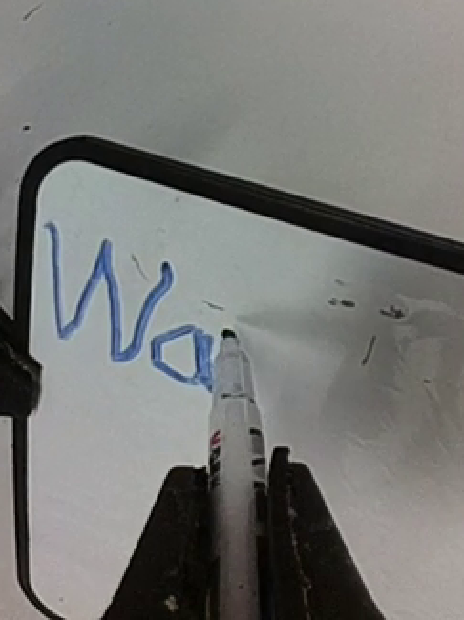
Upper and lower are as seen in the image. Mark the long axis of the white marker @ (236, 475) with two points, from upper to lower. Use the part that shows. (233, 330) and (240, 619)
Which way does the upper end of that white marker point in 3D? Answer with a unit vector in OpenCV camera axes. x=0.00, y=-0.28, z=0.96
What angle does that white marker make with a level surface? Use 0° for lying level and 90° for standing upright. 44°
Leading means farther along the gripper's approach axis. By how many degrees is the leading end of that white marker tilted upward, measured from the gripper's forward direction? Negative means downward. -22
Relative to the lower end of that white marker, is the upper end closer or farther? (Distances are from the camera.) Farther
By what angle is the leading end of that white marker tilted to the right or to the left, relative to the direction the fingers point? 0°
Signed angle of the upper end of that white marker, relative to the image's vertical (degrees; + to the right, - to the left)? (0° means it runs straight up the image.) -1
